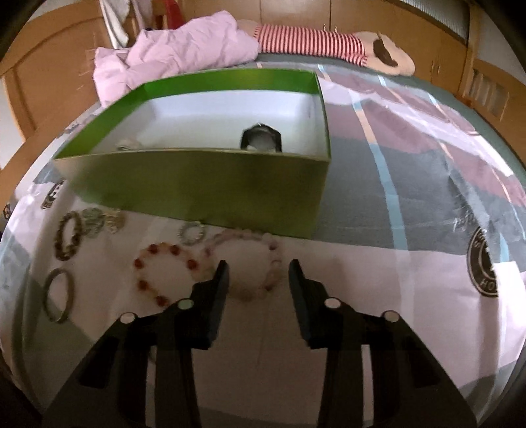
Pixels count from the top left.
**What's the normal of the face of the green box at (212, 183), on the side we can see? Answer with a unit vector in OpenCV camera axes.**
(-0.18, 0.79, -0.59)

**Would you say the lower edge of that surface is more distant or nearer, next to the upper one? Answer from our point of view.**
more distant

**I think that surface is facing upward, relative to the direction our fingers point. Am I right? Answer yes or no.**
no

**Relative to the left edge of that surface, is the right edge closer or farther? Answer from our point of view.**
closer

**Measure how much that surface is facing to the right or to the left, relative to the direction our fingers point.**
13 deg left

